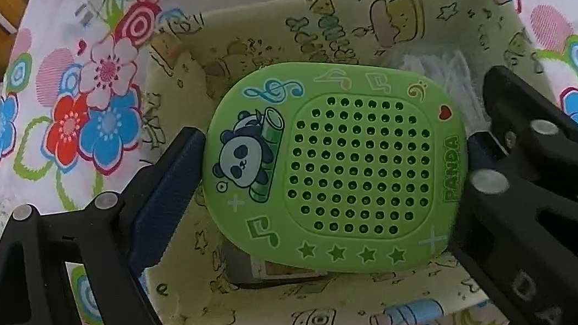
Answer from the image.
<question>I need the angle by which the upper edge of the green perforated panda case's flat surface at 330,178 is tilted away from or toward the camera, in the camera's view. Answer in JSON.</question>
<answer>{"direction": "away", "degrees": 6}</answer>
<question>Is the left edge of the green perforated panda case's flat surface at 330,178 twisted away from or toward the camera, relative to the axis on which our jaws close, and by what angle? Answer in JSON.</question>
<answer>{"direction": "away", "degrees": 1}</answer>
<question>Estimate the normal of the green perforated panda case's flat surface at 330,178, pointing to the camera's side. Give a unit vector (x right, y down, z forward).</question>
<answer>[-0.13, -0.15, -0.98]</answer>
